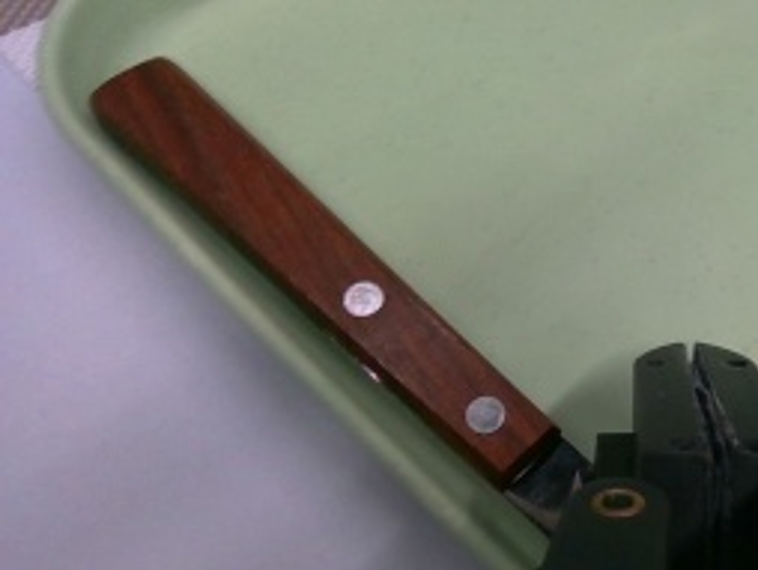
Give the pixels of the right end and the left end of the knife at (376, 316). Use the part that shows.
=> (576, 501) and (116, 74)
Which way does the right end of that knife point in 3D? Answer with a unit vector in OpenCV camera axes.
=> x=0.64, y=0.63, z=-0.43
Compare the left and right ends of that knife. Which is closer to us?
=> right
